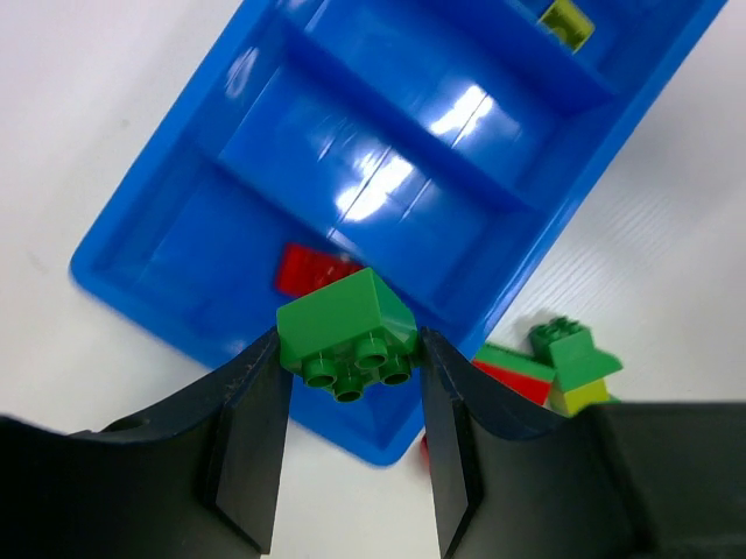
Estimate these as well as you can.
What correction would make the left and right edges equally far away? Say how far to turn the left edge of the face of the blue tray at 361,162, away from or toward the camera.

turn it away from the camera by 5°

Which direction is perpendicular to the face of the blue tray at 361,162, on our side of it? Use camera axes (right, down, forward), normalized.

[0.11, 0.12, -0.99]

